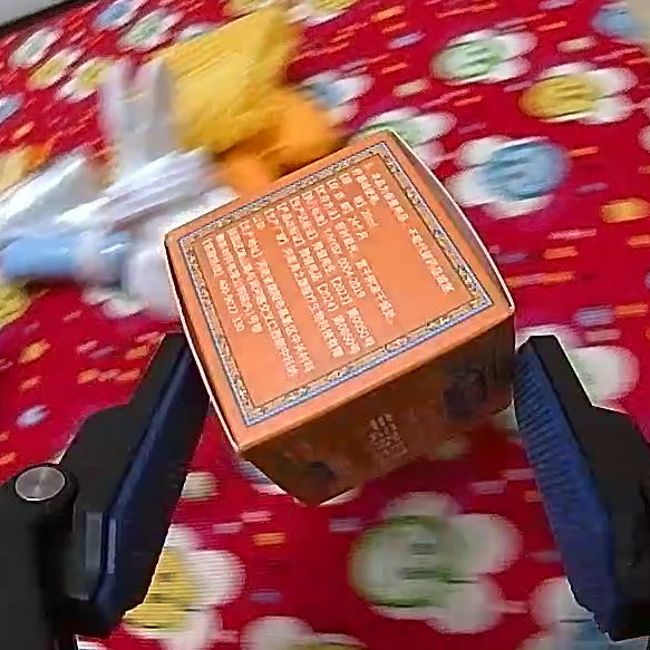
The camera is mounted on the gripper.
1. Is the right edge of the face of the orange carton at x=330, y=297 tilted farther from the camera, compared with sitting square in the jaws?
no
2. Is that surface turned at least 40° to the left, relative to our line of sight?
no
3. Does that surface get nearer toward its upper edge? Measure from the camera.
no
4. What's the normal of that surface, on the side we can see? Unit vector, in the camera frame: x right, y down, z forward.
x=-0.25, y=-0.43, z=-0.87
